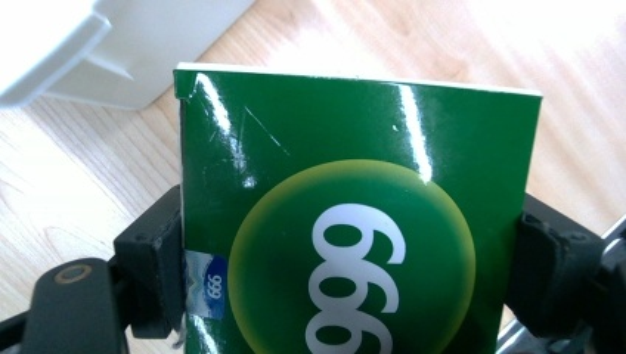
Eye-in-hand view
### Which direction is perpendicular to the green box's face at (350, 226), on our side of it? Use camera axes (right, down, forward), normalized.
[0.02, 0.18, -0.98]

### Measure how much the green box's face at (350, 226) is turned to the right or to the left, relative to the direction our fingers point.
to the right by 1°

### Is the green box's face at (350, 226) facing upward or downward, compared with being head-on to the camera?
downward

